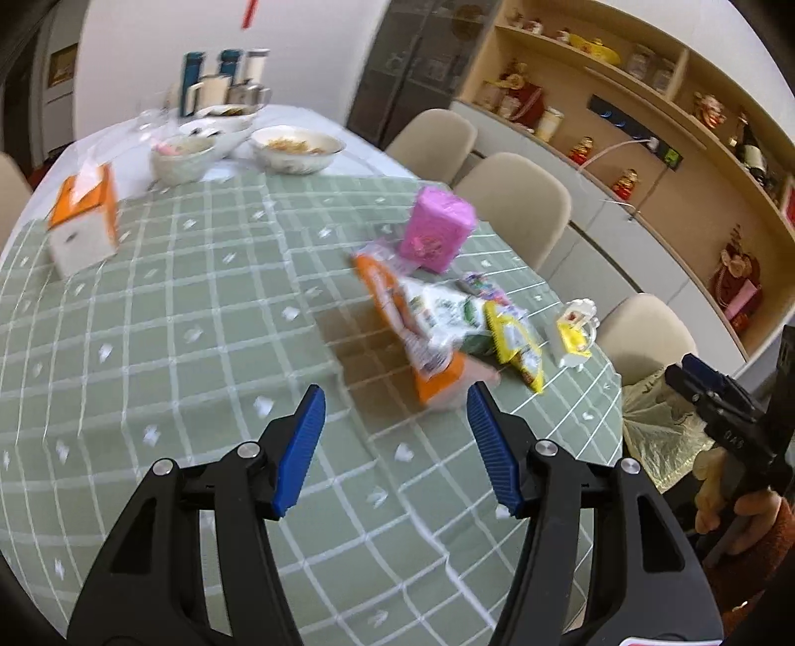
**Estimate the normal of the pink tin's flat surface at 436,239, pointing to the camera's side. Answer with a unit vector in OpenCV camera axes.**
(-0.21, 0.72, -0.67)

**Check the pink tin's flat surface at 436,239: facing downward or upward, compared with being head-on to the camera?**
down

